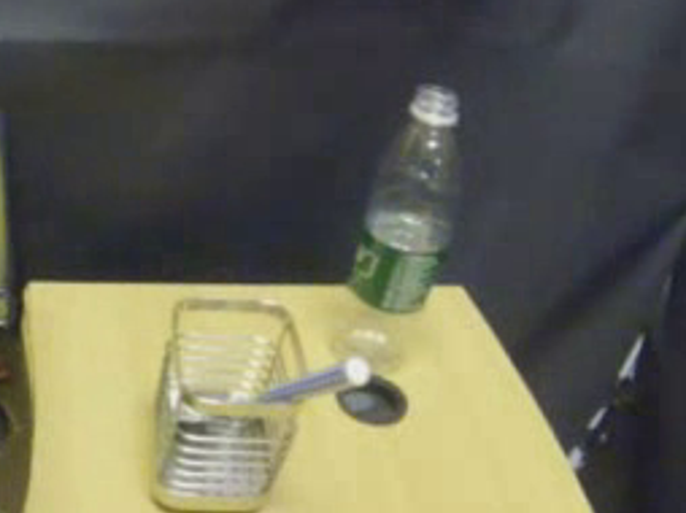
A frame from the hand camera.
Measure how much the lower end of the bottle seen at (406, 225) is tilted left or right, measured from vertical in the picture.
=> left by 16 degrees
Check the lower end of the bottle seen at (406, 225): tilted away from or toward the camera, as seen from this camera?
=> away from the camera
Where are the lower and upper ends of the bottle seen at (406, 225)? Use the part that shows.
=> (359, 361) and (439, 86)
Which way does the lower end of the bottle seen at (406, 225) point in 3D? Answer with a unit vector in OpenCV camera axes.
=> [-0.27, 0.90, 0.34]
